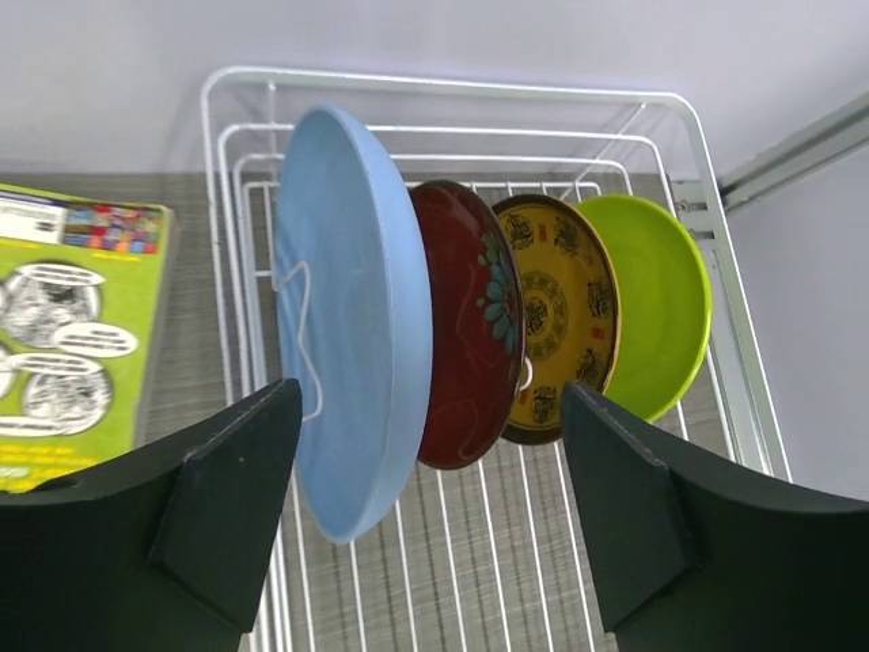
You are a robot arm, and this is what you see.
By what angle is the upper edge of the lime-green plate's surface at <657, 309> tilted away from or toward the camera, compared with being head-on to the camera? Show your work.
Normal (right, down, forward): x=-0.78, y=-0.14, z=-0.61
Result: Away by 11°
